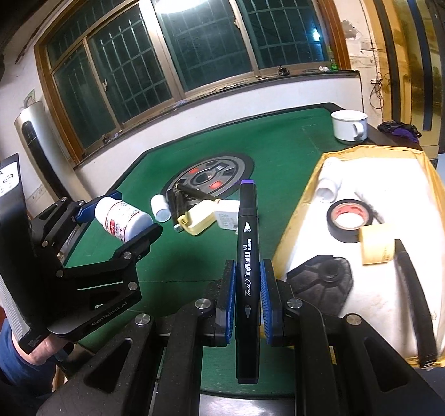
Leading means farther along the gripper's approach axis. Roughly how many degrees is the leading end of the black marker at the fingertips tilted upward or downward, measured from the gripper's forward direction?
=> 44° upward
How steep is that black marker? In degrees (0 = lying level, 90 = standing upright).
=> 16°
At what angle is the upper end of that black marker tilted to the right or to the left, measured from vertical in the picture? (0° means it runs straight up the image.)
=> 0°
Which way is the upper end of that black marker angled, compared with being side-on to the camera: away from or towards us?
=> away from us
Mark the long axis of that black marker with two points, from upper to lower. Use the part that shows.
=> [248, 179] and [247, 384]
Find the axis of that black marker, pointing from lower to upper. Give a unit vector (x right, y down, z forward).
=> x=0.07, y=-0.83, z=0.55
